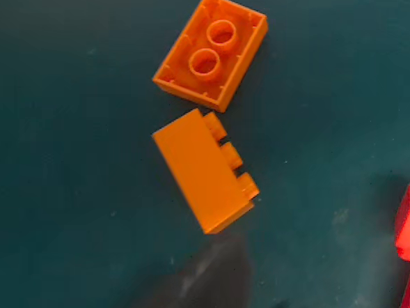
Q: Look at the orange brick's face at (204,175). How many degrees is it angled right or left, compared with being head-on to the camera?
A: Left by 9°.
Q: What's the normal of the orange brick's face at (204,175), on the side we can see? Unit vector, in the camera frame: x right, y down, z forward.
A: [-0.15, -0.14, -0.98]
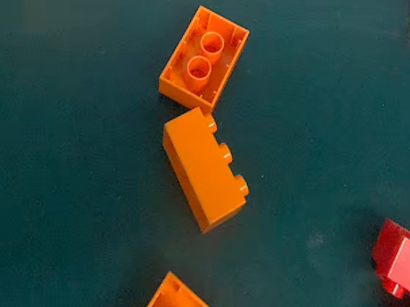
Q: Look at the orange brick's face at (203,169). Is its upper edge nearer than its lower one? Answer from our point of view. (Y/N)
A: N
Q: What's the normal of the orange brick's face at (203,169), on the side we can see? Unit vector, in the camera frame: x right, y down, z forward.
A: [0.11, -0.23, -0.97]
